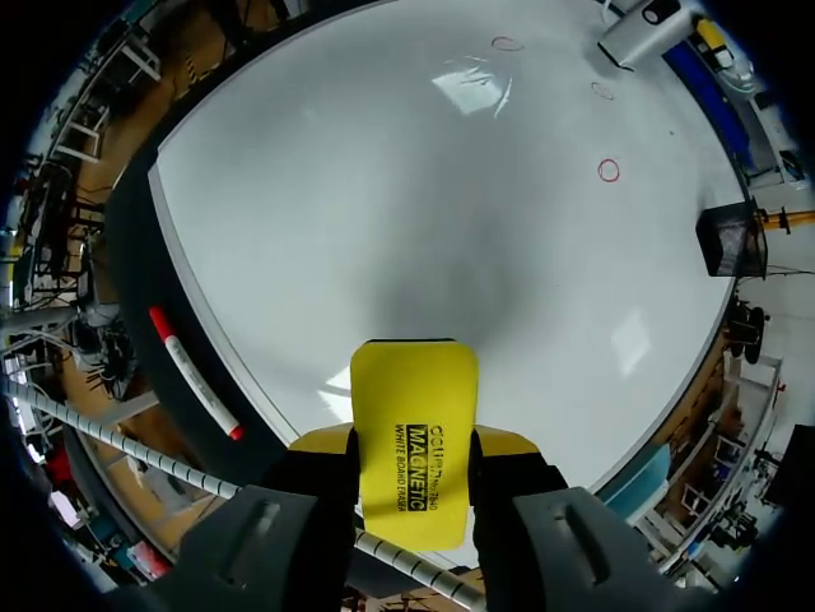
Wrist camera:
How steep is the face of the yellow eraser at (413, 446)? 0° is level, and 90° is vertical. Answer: 8°
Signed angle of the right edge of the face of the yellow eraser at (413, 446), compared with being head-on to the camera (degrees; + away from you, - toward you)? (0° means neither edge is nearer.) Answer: -1
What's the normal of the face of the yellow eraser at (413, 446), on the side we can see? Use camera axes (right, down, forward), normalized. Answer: [-0.04, -0.08, -1.00]
